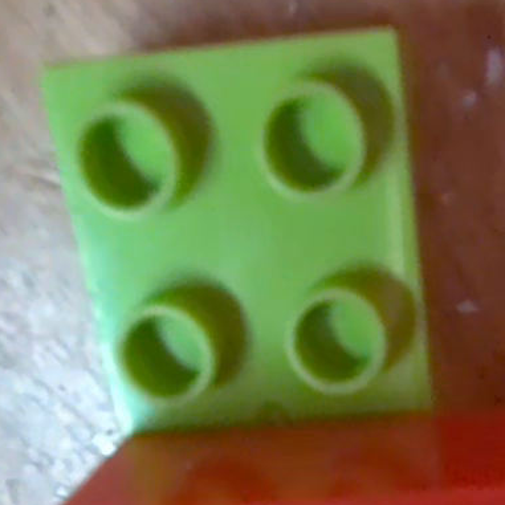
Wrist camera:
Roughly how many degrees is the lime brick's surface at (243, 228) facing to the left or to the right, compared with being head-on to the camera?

14 deg left

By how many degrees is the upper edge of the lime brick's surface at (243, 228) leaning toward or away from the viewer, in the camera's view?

2 deg toward

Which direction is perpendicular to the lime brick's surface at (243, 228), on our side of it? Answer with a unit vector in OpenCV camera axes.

(-0.23, 0.06, -0.97)

